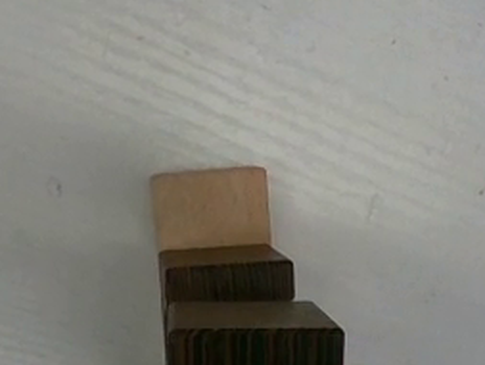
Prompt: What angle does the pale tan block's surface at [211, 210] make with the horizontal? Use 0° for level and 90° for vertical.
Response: 4°

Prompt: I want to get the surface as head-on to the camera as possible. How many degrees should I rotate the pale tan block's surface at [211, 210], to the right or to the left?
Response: turn it left by 6°

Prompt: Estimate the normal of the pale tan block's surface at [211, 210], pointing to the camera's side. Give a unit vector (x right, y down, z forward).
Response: x=0.15, y=-0.03, z=-0.99

